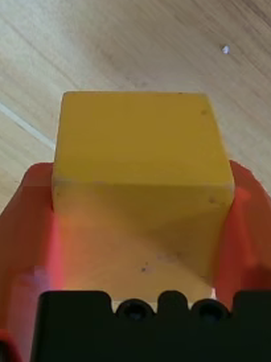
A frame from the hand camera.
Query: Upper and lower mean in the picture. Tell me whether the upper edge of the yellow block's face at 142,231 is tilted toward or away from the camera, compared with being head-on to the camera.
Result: toward
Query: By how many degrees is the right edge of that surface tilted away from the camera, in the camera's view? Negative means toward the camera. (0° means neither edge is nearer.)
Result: 2
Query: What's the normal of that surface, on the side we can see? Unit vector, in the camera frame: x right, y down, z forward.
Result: x=0.01, y=0.63, z=-0.77
